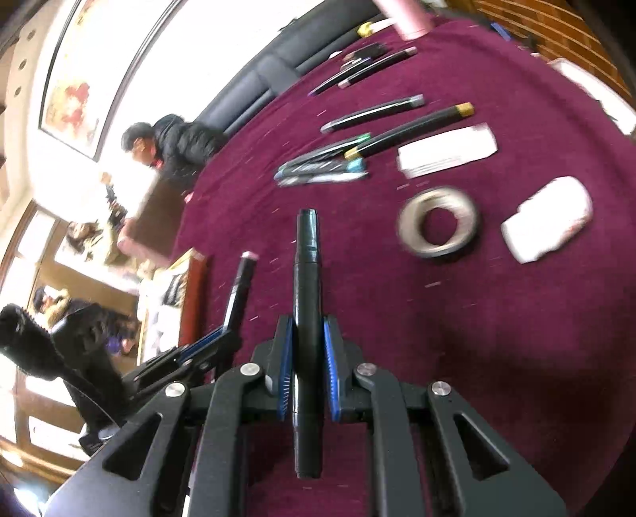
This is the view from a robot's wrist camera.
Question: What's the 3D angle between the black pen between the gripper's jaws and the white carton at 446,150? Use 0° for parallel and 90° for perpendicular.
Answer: 85 deg

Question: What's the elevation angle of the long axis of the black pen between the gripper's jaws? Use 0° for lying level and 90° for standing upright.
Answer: 3 deg

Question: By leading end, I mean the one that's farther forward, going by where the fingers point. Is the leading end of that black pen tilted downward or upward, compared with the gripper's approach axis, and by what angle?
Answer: 51 deg up

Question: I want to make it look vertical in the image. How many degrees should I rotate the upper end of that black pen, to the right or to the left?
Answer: turn it 1 deg right

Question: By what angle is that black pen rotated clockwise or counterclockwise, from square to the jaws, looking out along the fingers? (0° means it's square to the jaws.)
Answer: 1 deg CCW

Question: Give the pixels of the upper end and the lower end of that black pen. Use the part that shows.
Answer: 307,209 and 310,477

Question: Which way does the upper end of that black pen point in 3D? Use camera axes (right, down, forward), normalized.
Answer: [-0.03, -0.91, 0.42]

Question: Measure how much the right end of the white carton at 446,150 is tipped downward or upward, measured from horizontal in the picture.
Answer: 18 deg up

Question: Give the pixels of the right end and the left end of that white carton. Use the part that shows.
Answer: 494,136 and 398,167

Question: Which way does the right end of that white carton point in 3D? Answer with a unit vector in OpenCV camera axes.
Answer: [0.78, -0.20, -0.59]

